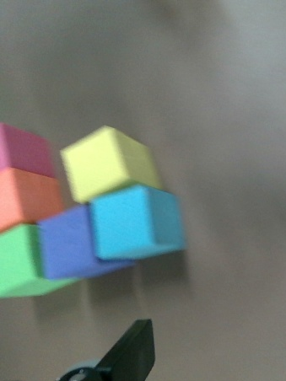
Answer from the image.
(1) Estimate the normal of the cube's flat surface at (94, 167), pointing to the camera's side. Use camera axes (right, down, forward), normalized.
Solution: (-0.57, -0.22, -0.79)
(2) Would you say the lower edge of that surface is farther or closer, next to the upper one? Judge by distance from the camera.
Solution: Closer.
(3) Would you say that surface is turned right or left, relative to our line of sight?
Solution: Left.
